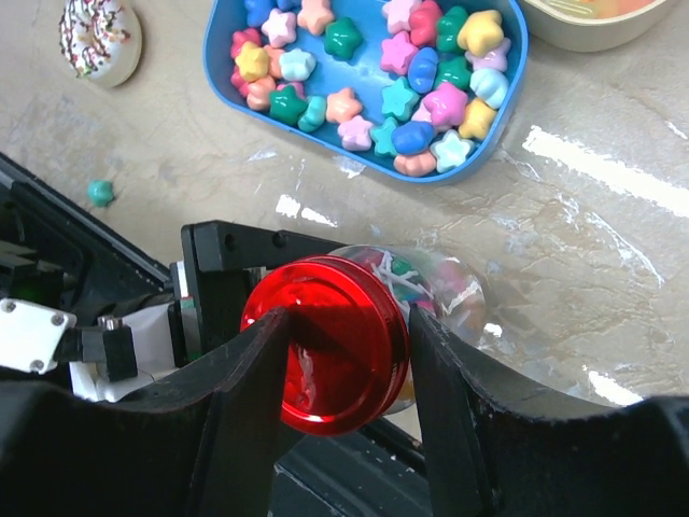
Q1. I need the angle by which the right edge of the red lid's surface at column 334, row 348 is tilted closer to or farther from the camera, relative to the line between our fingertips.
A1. Closer by 20 degrees.

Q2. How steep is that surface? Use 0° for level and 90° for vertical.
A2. 4 degrees.

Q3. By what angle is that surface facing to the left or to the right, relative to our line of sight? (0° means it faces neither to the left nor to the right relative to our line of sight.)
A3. Left by 23 degrees.

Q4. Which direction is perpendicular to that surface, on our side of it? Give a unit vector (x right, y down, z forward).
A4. x=-0.37, y=0.00, z=-0.93

